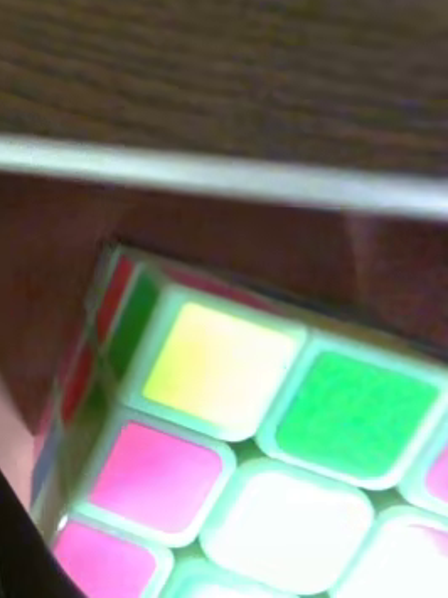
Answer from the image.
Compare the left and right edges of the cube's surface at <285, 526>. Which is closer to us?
the left edge
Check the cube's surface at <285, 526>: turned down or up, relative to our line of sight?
down
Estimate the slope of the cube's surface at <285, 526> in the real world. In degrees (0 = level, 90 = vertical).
3 degrees
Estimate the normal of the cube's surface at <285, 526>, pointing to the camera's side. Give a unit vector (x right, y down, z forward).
[0.33, 0.25, -0.91]
